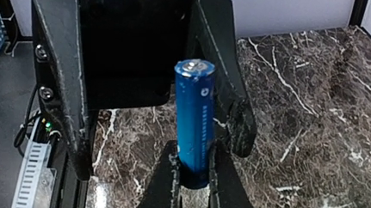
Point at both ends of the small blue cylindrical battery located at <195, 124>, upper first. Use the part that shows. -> <197, 59> and <193, 188>
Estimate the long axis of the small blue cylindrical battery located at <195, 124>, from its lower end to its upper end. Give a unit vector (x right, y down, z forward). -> x=0.01, y=-0.84, z=-0.54
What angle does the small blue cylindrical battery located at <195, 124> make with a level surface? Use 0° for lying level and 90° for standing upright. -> 74 degrees
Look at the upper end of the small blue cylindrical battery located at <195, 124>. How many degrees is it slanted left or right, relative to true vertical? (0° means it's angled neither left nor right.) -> right by 2 degrees
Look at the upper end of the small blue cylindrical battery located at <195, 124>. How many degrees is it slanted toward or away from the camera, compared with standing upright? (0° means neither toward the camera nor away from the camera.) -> away from the camera by 16 degrees
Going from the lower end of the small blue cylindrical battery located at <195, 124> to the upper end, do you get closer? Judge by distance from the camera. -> yes
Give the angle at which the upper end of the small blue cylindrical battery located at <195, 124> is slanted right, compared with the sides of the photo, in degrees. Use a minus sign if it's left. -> 2
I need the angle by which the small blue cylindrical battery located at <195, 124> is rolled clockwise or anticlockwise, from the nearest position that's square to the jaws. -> clockwise by 2 degrees
